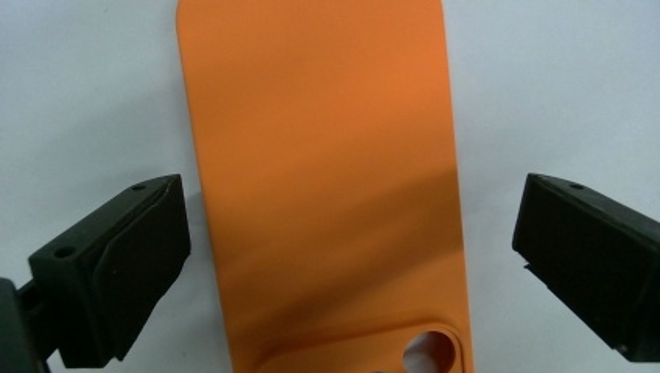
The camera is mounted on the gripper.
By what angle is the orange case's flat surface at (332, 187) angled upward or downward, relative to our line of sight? down by 6 deg
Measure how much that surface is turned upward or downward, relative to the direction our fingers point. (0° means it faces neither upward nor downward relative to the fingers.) up by 12 deg
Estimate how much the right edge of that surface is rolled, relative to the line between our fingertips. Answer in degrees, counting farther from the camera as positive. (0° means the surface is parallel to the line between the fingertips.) 7
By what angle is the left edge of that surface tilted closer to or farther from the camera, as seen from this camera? closer by 8 deg
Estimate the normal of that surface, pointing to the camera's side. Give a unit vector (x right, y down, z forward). x=0.13, y=0.10, z=-0.99
